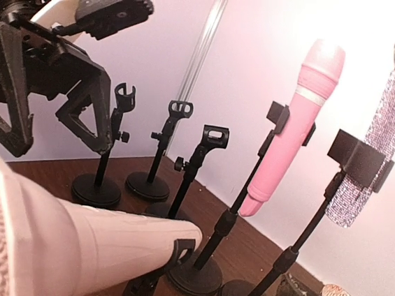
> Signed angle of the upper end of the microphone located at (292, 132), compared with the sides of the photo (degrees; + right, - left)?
27
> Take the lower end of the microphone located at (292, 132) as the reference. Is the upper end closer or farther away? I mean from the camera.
closer
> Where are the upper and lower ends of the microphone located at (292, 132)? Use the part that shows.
(332, 43) and (244, 217)
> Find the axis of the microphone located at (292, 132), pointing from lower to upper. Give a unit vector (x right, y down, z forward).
x=0.35, y=-0.86, z=-0.38
